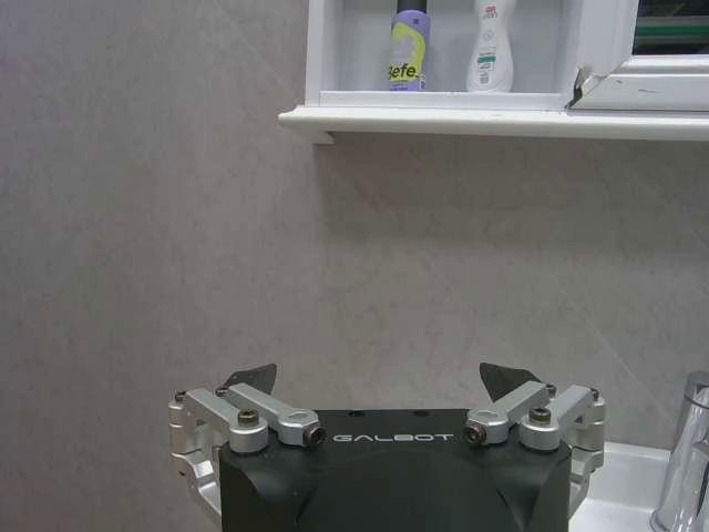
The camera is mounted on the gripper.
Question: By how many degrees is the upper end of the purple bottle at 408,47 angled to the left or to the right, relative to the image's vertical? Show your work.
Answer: Ends: upper 411,0; lower 406,91
Result: 3° right.

